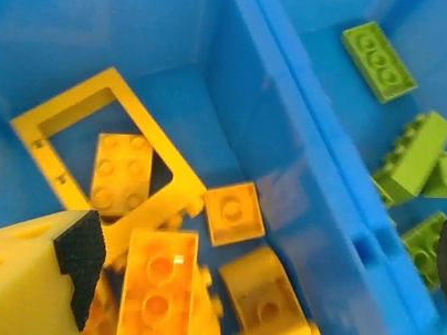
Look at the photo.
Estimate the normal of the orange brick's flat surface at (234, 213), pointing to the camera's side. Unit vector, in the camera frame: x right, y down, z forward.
x=0.09, y=-0.18, z=-0.98
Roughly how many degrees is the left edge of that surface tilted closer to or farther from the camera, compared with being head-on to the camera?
6° closer
